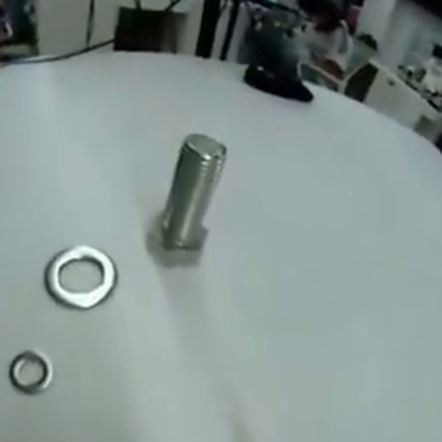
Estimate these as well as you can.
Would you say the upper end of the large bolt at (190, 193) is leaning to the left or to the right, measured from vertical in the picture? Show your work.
Ends: upper (205, 135); lower (173, 250)
Result: Right.
